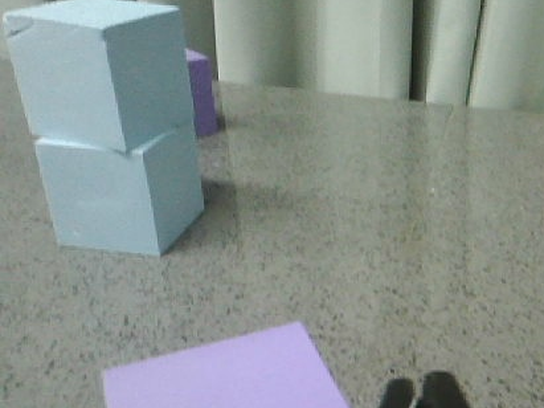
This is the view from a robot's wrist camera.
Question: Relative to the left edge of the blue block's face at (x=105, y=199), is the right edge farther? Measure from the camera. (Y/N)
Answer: N

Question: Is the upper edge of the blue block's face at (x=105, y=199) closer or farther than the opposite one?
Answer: Closer

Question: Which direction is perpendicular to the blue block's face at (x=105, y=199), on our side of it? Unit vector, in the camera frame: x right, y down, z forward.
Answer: (-0.31, 0.45, -0.84)

